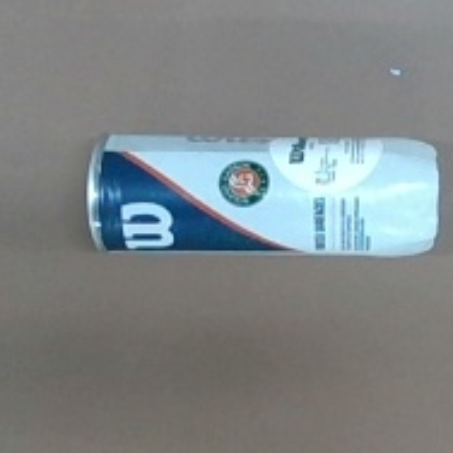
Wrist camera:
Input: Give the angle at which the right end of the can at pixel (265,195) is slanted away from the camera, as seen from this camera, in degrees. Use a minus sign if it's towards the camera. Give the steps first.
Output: Ends: right (437,202); left (87,189)
Axis, left to right (right, down, forward): [0.99, 0.04, -0.12]
Result: -5
